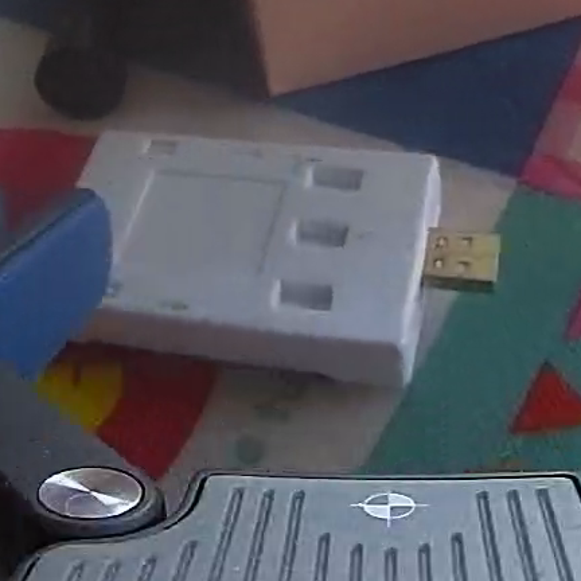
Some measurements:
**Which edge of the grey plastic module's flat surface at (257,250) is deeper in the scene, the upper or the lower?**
Upper.

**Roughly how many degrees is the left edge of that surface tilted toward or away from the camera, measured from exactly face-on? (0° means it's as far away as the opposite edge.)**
Away by 13 degrees.

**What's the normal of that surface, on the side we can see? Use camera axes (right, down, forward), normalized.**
(-0.16, -0.57, -0.81)

